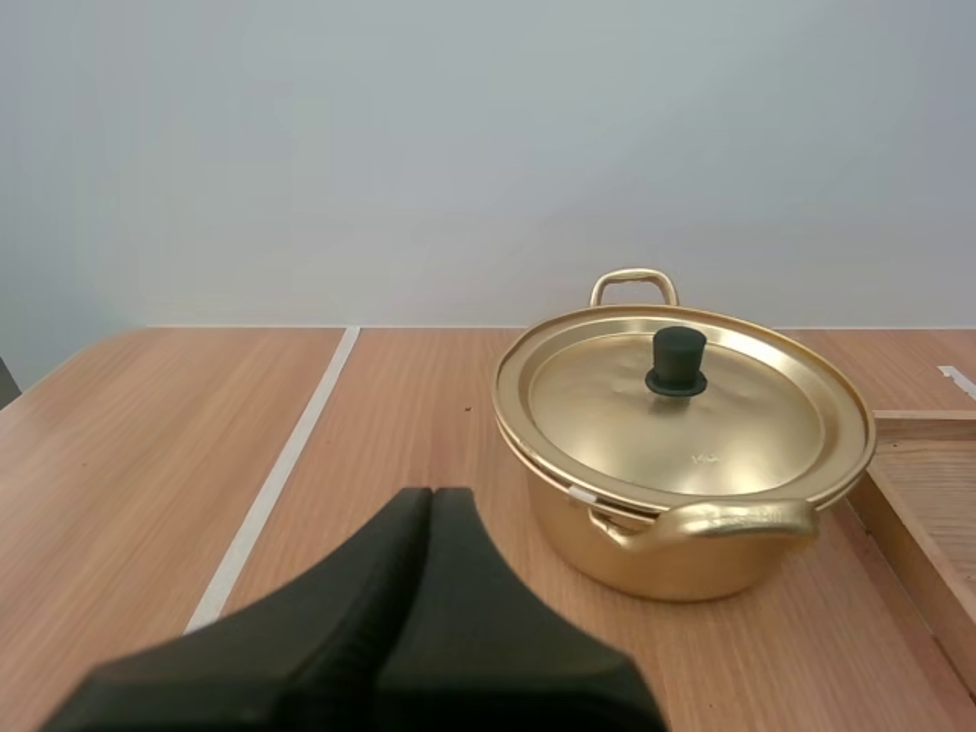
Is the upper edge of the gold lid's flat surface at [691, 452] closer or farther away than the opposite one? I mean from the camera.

Farther away

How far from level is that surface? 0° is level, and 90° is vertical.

1°

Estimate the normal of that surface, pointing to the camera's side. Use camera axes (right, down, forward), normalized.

x=-0.03, y=-0.85, z=-0.53

